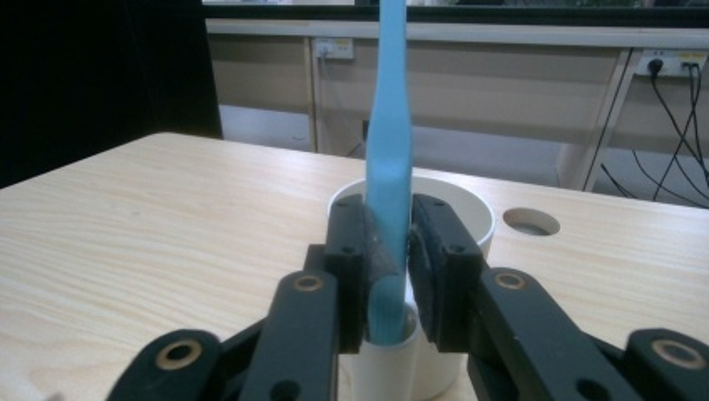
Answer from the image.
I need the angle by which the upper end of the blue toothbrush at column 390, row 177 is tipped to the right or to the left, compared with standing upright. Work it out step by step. Ends: upper column 392, row 0; lower column 387, row 345
Axis, lower to upper (right, down, forward): (0.02, -1.00, -0.02)
Up: (-0.01, -0.88, -0.48)
Result: left by 2°
